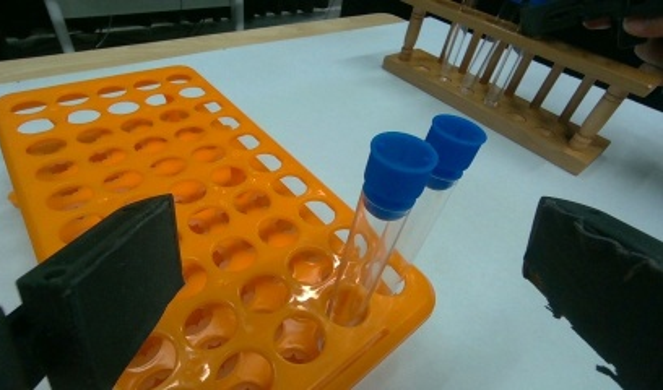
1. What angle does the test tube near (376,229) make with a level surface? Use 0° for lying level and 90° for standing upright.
88°
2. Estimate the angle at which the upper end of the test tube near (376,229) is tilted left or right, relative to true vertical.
0°
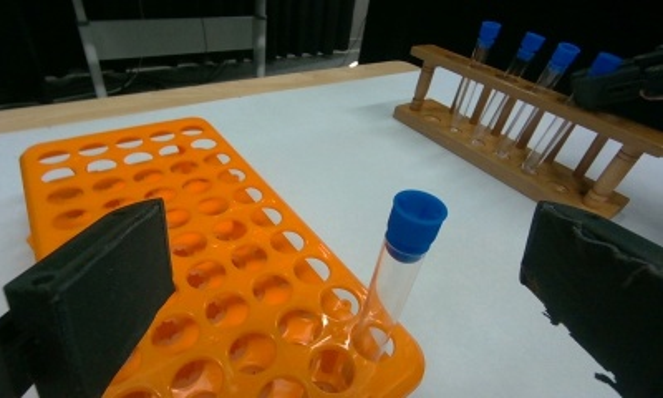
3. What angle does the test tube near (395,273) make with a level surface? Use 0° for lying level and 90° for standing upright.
89°
